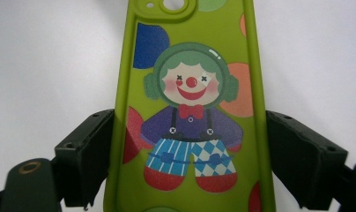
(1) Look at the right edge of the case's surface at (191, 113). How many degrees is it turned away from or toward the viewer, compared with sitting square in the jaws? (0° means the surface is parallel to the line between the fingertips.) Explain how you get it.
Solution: Normal (right, down, forward): x=0.04, y=-0.30, z=-0.95
Line between the fingertips: x=1.00, y=0.01, z=0.05
Result: Toward the viewer by 1 degree.
